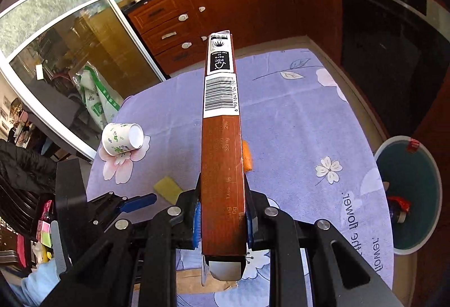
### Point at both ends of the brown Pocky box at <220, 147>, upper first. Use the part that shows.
<218, 30> and <223, 263>

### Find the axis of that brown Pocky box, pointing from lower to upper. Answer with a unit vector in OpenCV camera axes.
[-0.03, -0.96, 0.28]

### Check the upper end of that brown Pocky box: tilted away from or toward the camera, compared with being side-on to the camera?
Away.

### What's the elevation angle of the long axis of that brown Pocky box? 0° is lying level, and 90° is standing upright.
13°.

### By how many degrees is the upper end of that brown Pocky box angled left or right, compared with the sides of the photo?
Left by 1°.

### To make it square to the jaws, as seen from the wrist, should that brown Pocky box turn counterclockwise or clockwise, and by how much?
Turn it clockwise by 2°.

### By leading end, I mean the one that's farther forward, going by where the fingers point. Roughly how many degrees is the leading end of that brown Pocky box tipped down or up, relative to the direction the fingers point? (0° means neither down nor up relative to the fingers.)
Up by 53°.

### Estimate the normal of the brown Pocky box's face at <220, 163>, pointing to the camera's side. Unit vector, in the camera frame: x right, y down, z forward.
[-0.12, -0.28, -0.95]

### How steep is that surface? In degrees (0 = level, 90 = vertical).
17°.

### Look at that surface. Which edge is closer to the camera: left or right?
Right.

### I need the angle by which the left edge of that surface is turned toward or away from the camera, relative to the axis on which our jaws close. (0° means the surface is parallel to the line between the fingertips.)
Away by 8°.

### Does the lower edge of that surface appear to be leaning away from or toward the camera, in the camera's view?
Toward.

